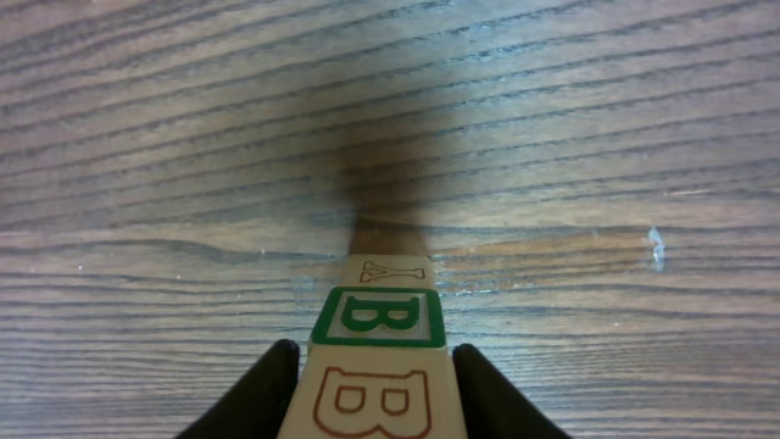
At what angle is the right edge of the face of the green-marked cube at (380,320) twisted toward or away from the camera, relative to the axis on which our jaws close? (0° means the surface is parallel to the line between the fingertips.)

0°

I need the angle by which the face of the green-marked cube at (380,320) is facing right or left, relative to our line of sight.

1° right

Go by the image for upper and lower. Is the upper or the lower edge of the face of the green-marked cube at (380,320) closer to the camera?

lower

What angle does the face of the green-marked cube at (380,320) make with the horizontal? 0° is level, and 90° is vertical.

86°

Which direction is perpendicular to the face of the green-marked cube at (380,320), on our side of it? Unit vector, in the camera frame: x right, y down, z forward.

(0.02, -0.95, -0.33)

